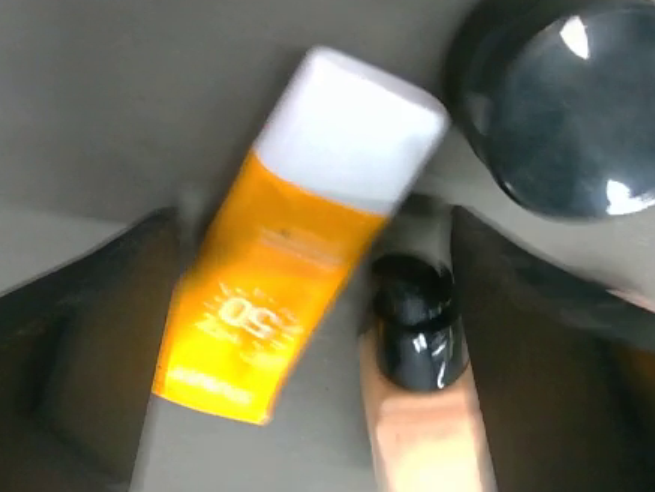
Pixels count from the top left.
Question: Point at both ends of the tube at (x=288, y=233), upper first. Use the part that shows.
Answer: (x=380, y=67) and (x=189, y=415)

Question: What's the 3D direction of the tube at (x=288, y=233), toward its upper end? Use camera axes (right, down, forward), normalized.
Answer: [0.45, -0.76, -0.47]

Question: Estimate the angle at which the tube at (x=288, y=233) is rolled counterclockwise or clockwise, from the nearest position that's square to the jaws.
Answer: 29 degrees clockwise

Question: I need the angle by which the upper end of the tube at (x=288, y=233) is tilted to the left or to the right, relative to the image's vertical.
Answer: 29 degrees to the right

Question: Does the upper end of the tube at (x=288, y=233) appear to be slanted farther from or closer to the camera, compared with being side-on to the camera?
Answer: Closer to the camera

